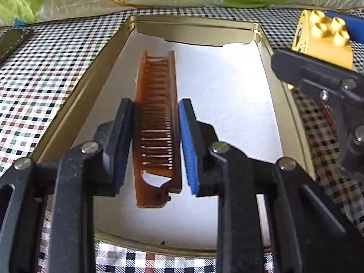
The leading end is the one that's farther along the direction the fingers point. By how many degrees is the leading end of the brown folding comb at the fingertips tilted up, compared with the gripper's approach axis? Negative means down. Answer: 30
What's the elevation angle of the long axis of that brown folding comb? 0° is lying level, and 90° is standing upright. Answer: 15°
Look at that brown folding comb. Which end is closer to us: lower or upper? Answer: The lower end
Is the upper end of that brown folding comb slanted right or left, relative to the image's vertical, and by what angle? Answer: Left by 1°
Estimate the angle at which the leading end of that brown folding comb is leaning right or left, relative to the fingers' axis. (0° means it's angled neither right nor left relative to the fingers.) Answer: 0°
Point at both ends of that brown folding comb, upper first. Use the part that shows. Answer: (x=155, y=50) and (x=157, y=208)
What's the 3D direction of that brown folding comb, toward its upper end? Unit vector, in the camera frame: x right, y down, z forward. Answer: x=-0.08, y=-0.93, z=0.37
